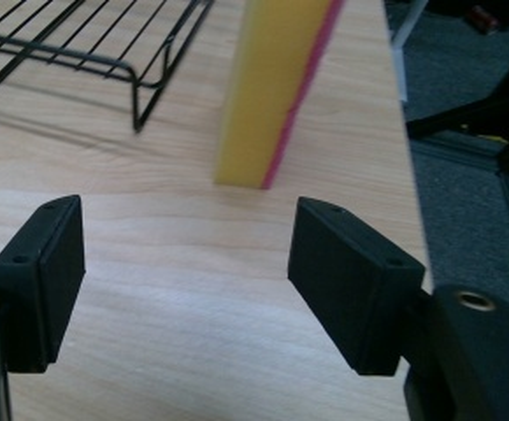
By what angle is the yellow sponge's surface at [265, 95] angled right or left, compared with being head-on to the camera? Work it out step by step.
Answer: Normal (right, down, forward): (-0.06, 0.79, -0.61)
Result: 1° left
